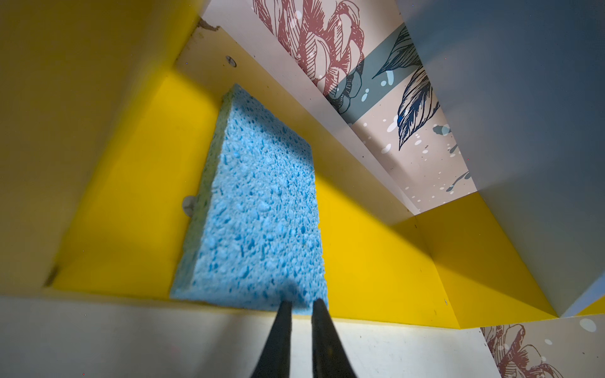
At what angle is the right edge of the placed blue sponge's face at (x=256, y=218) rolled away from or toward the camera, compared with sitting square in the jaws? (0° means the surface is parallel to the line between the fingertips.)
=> 46 degrees away.
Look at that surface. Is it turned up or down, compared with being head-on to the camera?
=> Up.
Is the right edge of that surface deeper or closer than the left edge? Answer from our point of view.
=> Deeper.
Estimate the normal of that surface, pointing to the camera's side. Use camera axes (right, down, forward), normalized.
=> [0.73, -0.40, -0.55]
